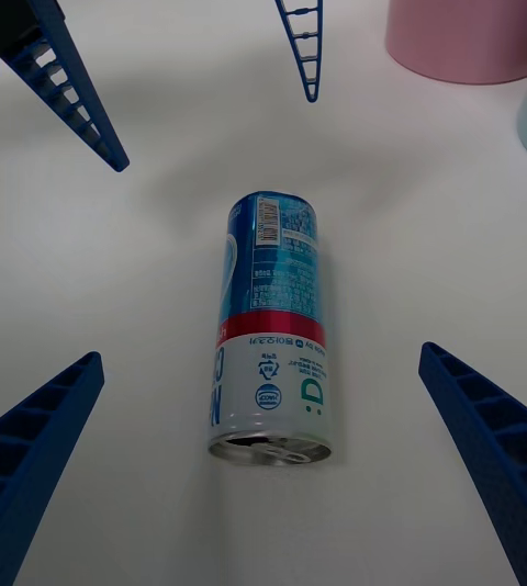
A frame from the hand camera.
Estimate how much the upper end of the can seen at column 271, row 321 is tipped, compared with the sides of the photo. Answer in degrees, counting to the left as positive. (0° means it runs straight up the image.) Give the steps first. Ends: upper column 273, row 191; lower column 269, row 464
Result: -1
